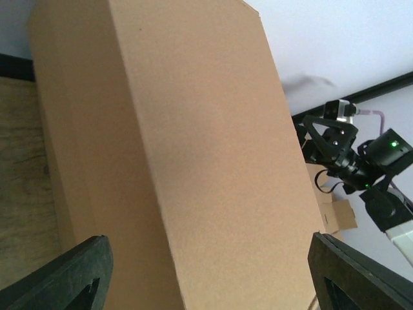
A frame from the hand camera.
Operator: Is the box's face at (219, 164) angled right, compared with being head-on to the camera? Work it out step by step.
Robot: Normal (right, down, forward): [0.73, -0.27, -0.63]
Result: Yes.
